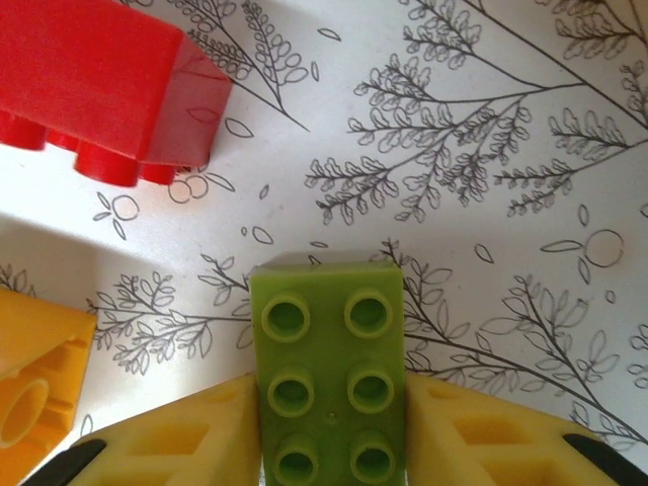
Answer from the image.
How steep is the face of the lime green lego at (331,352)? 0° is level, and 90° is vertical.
1°.

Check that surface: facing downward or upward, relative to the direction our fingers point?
Up.

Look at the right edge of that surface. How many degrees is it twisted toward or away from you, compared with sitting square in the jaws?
1° away.

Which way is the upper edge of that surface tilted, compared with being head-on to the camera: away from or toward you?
Toward.

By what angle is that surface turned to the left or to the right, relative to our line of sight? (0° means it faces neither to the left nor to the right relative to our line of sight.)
2° right.

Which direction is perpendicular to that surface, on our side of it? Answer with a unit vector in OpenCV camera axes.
(0.01, 0.14, -0.99)

